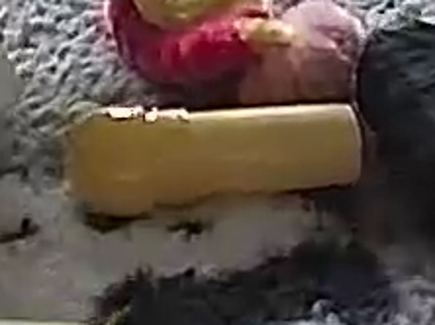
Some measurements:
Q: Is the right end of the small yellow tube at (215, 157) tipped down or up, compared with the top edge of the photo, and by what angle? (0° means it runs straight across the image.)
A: 6° up.
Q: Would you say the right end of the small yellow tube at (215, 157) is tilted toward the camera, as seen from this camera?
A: No.
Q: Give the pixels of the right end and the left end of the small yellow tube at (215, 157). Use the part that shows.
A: (367, 142) and (63, 173)
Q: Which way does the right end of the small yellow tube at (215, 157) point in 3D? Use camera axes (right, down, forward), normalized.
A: x=0.98, y=-0.11, z=0.15
